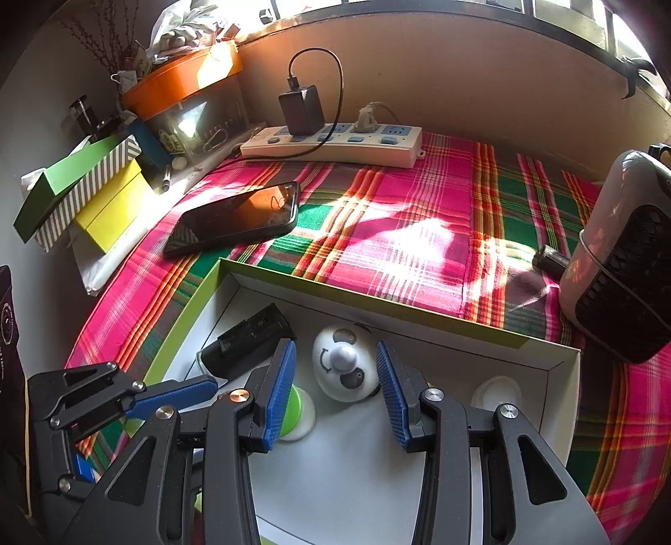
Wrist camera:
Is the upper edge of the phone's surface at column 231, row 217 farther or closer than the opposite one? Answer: Farther
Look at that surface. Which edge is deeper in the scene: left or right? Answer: Left
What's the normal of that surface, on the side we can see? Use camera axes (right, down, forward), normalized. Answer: [-0.17, -0.60, -0.78]
